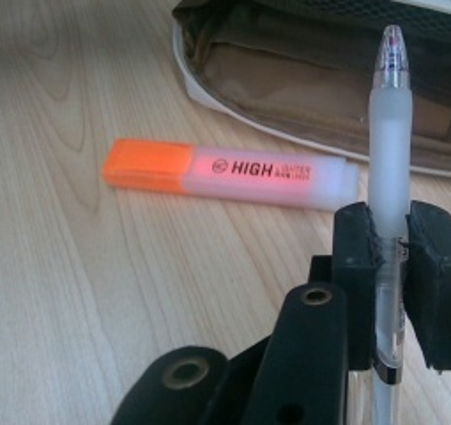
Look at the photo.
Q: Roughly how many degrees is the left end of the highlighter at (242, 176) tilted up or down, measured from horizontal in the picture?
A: 6° up
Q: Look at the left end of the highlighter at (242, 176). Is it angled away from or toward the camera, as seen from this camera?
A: away
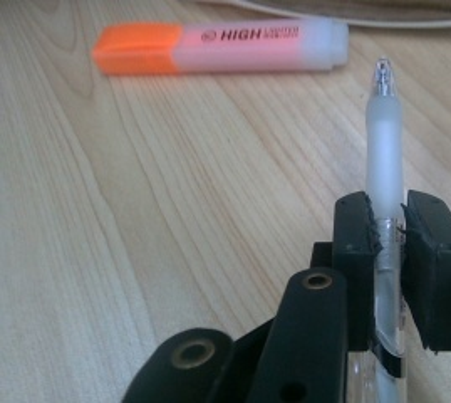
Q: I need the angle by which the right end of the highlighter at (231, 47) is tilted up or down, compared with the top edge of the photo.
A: 3° up
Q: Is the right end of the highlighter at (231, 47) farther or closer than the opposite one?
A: closer
